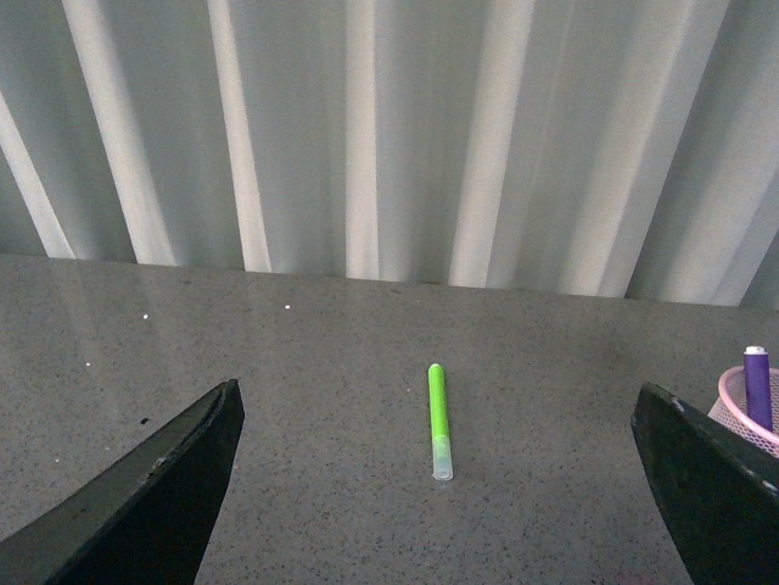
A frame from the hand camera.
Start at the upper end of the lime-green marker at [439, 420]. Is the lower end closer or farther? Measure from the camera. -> closer
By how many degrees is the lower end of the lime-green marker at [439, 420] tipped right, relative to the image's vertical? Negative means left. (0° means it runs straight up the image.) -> 4
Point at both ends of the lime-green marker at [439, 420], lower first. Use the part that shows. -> [442, 479] and [435, 363]
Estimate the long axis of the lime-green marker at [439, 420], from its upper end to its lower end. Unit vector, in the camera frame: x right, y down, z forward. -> x=-0.04, y=0.51, z=-0.86
